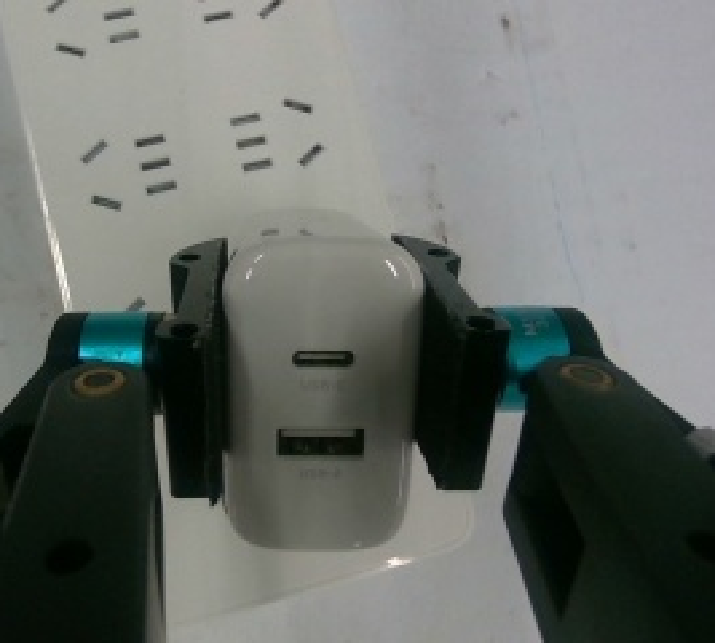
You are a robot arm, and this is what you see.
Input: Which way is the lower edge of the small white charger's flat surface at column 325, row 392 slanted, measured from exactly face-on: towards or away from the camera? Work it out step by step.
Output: Normal (right, down, forward): [0.16, 0.23, -0.96]
Result: Away.
